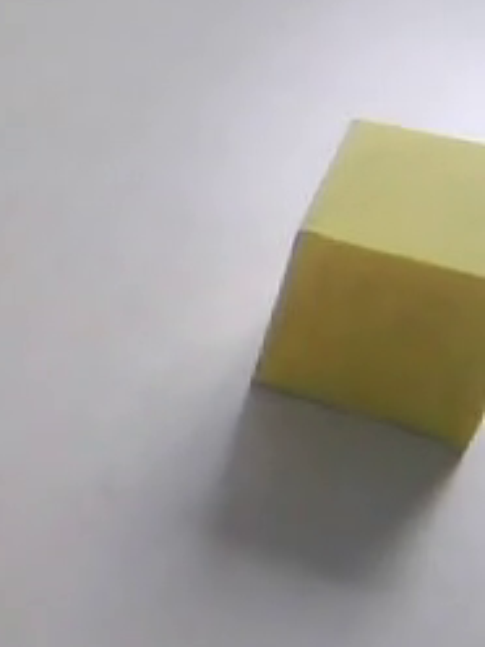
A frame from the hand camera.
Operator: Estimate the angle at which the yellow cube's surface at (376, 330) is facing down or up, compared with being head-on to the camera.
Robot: 33° down
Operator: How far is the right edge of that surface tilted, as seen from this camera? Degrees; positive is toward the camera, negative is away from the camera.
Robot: 15
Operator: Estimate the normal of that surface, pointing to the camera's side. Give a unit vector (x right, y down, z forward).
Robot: x=-0.28, y=0.53, z=-0.80
